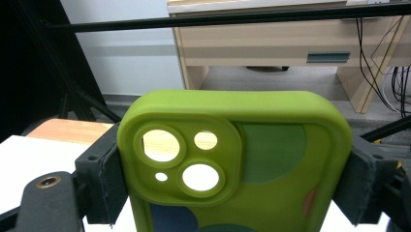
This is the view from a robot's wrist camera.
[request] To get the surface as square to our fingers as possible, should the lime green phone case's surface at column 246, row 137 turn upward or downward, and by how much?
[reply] turn it up by 6 degrees
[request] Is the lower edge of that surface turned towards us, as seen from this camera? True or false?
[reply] false
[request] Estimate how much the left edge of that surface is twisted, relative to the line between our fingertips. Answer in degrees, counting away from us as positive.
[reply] 3
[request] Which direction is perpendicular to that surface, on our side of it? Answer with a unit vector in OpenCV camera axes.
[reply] (-0.04, 0.39, -0.92)
